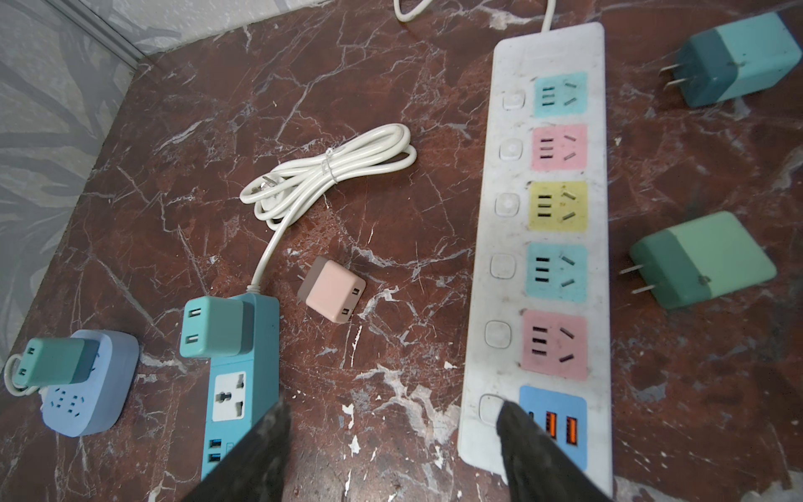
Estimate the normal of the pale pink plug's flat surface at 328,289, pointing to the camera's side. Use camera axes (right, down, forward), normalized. x=-0.26, y=-0.25, z=-0.93
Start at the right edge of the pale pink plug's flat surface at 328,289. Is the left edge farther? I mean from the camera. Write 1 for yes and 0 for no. 1
